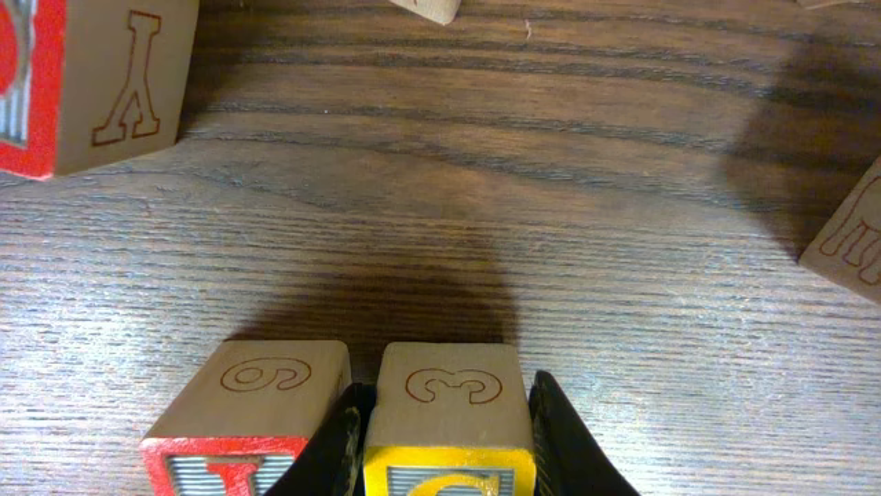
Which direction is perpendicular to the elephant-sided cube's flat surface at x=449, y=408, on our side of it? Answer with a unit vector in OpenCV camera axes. x=-0.01, y=-0.91, z=-0.41
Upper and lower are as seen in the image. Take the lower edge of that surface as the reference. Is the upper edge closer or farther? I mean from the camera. Farther
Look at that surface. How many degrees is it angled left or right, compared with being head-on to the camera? 0 deg
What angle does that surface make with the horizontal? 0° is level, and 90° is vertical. 86 deg
